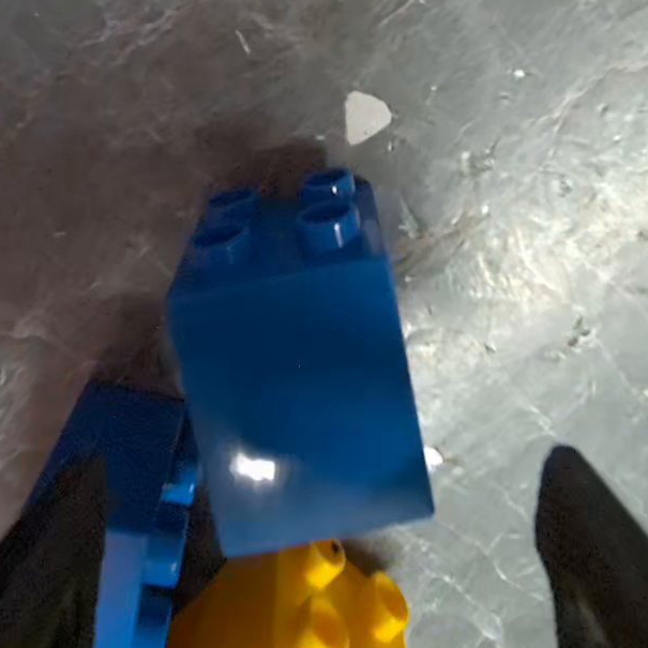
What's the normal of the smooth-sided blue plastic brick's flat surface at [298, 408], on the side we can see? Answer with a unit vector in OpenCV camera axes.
[0.01, 0.46, -0.89]
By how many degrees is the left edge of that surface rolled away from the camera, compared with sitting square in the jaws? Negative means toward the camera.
0
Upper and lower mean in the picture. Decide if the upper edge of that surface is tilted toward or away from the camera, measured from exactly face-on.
Toward the camera.
